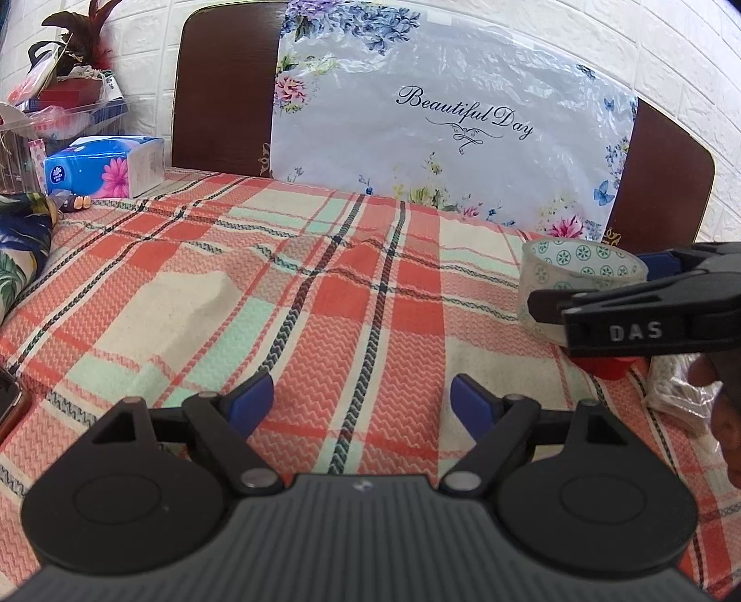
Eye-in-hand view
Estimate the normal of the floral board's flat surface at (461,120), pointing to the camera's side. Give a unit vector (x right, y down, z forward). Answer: [-0.11, 0.51, -0.85]
